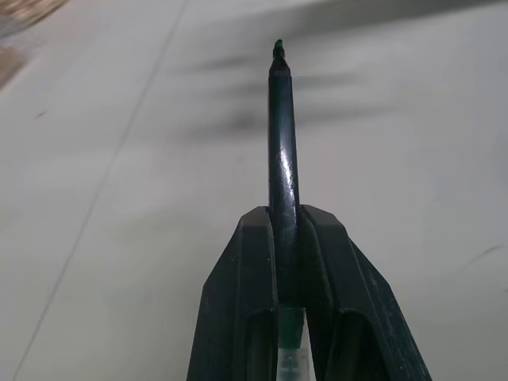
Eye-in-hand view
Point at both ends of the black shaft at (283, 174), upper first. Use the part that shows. (278, 40) and (287, 303)
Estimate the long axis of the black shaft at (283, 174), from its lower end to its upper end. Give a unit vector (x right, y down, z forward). (0.01, -0.90, 0.43)
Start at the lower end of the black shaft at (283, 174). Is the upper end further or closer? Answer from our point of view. Further
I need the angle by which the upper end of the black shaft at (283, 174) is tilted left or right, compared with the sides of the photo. 2° left
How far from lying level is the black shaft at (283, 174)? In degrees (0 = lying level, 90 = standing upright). 8°
